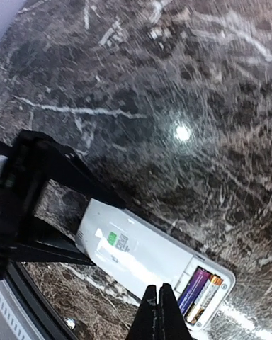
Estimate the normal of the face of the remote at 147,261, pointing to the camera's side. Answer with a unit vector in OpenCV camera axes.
[-0.49, -0.18, -0.85]
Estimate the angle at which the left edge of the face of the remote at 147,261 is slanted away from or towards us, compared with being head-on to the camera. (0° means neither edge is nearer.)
27 degrees away
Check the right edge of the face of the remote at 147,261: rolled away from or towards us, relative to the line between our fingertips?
towards
